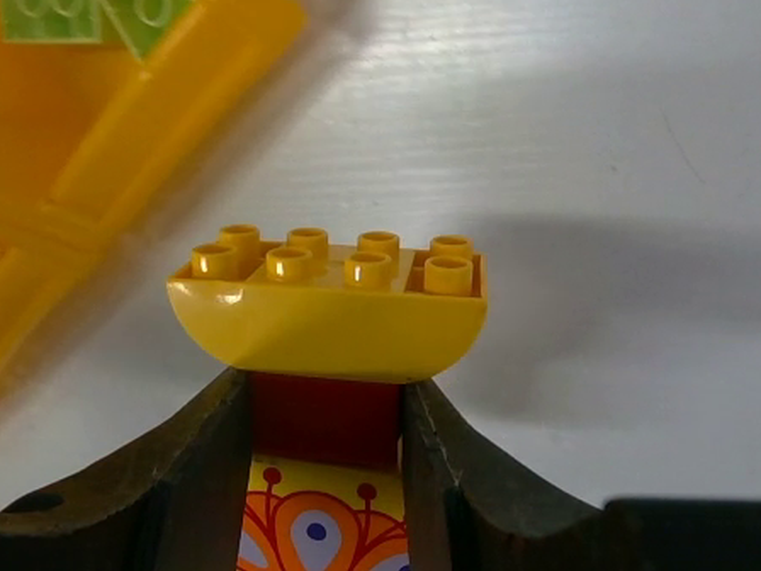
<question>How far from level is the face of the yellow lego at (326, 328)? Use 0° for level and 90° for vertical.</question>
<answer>19 degrees</answer>
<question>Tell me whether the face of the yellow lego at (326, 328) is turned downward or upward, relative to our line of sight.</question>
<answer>down</answer>
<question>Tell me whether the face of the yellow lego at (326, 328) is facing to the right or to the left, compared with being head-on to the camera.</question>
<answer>left</answer>
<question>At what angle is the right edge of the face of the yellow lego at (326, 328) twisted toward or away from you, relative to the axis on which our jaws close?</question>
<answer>toward by 7 degrees</answer>
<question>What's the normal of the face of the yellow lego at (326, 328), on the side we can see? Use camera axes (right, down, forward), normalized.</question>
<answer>(-0.10, 0.44, -0.89)</answer>
